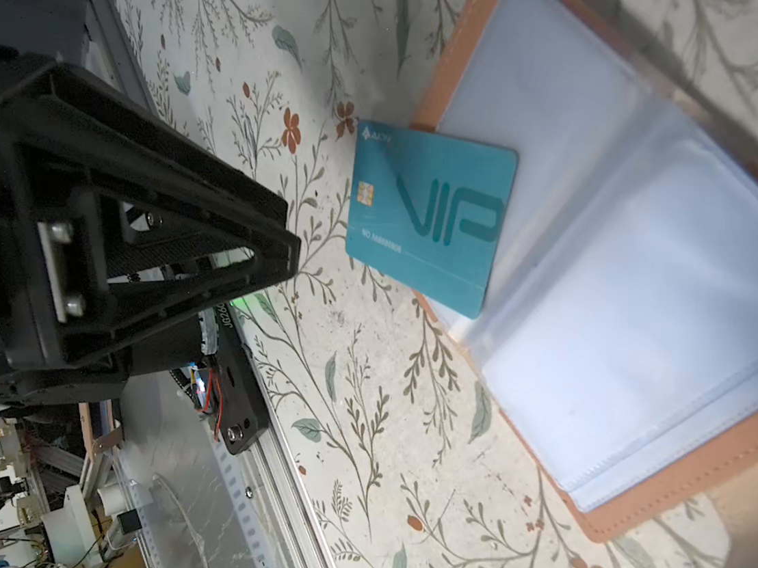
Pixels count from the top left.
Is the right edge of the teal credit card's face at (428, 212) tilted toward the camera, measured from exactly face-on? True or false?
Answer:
True
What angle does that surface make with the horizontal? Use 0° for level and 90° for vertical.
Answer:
2°
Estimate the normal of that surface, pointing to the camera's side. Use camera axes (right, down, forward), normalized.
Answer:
x=-0.74, y=0.03, z=-0.67
